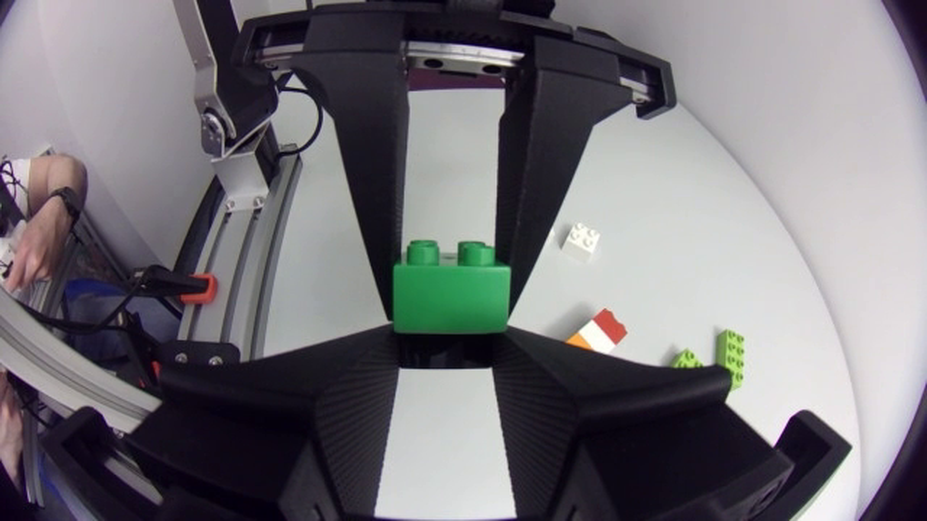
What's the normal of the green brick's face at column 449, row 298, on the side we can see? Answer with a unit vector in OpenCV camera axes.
x=0.07, y=0.15, z=-0.99
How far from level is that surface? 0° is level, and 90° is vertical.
44°
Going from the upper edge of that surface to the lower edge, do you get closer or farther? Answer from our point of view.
farther
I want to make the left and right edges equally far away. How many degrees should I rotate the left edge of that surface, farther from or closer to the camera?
turn it farther from the camera by 2°
